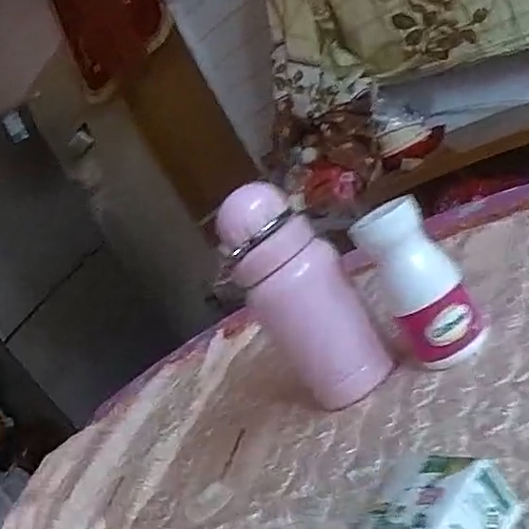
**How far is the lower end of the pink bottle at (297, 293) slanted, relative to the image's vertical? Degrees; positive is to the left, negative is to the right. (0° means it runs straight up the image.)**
-31

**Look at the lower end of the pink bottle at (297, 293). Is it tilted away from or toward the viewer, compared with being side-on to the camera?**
away

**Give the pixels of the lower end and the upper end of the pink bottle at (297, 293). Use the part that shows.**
(362, 397) and (237, 188)

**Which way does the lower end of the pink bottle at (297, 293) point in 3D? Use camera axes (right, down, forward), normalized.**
(0.54, 0.84, 0.08)

